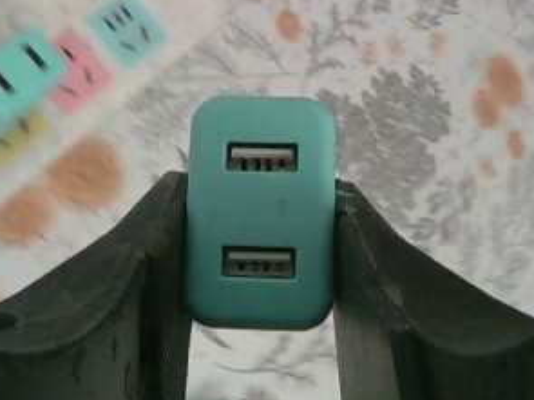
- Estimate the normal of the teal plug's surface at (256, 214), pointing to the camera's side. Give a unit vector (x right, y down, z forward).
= (0.02, -0.05, -1.00)
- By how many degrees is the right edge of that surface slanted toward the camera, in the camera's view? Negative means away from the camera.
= 0
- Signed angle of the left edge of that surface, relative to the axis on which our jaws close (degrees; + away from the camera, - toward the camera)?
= -1
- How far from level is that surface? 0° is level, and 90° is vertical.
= 33 degrees
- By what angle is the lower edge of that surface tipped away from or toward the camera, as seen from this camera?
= 1 degree toward
